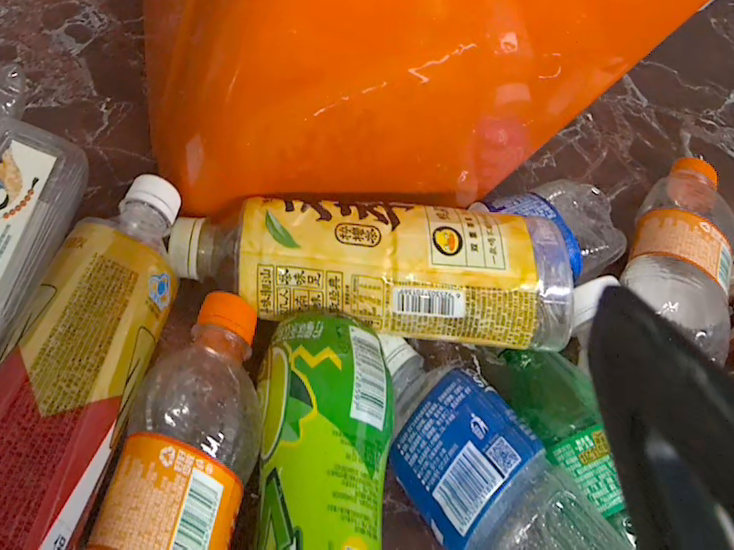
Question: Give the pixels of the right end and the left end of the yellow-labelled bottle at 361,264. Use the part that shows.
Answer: 570,294 and 174,237

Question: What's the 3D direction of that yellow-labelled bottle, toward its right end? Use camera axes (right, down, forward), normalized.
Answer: x=0.99, y=0.09, z=0.05

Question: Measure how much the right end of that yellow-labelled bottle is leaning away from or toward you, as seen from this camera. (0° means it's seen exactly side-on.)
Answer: 3° away

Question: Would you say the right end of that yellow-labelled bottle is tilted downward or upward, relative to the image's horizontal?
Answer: Down

